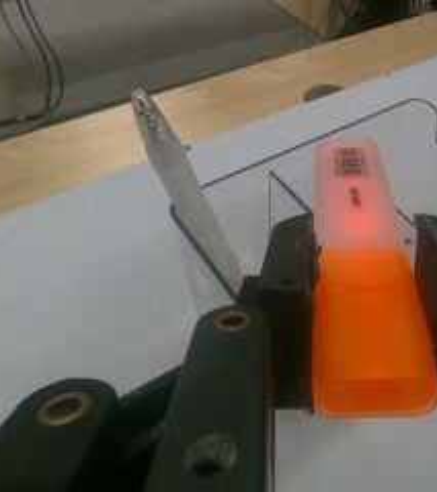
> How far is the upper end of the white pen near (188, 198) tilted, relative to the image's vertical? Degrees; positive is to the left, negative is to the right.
26
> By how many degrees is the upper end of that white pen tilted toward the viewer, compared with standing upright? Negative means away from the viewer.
-28
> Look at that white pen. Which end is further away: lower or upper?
Lower
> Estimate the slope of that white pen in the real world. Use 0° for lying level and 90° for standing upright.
59°
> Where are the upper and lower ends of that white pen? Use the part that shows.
(135, 90) and (237, 296)
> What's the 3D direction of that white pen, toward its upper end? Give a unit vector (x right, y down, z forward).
[-0.40, -0.83, -0.38]
